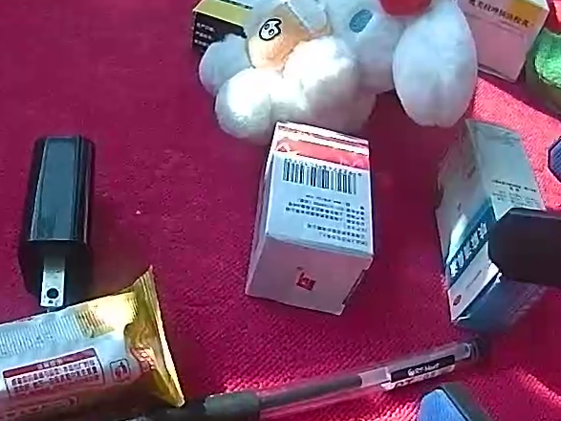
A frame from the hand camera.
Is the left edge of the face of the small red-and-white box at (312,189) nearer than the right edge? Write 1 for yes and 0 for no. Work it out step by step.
Normal (right, down, forward): x=0.21, y=-0.61, z=-0.76
Result: 1
